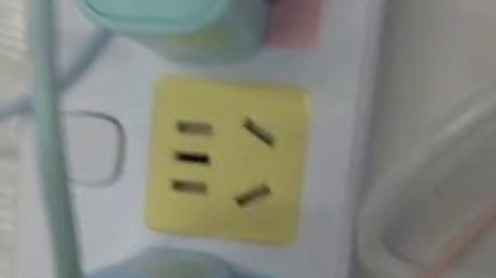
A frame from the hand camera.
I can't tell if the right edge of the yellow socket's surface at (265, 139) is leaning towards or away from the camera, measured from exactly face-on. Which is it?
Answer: Away from the camera
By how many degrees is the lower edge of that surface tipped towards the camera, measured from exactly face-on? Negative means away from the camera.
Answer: 9
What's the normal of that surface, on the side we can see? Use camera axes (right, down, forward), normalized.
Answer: (0.13, -0.16, -0.98)
